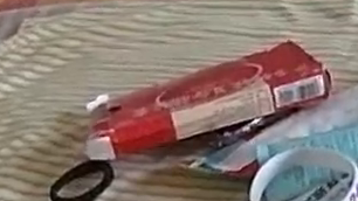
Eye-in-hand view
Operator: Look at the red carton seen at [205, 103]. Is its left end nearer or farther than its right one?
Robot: nearer
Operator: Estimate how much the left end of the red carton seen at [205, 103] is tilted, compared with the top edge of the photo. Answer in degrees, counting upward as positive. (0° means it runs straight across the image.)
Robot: -17
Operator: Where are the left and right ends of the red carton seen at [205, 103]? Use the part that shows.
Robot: [83, 140] and [328, 67]
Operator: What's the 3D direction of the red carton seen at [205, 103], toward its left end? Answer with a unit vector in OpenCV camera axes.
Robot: [-0.95, 0.28, -0.12]
